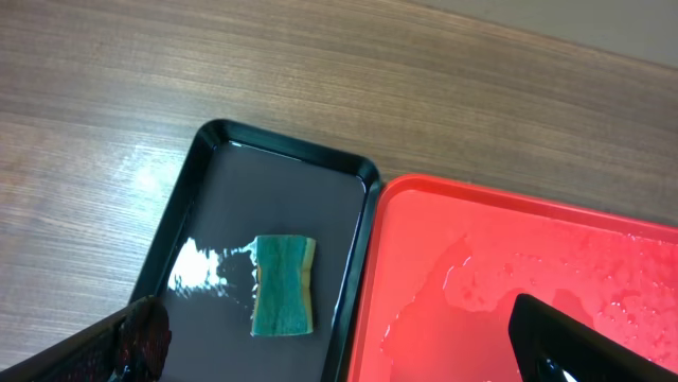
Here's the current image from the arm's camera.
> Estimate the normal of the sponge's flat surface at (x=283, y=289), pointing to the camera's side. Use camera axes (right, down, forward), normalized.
x=0.08, y=-0.29, z=-0.96
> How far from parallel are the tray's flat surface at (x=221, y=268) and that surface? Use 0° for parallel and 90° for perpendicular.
1°
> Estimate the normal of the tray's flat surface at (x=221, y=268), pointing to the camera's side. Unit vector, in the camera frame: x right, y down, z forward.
x=0.09, y=-0.27, z=-0.96
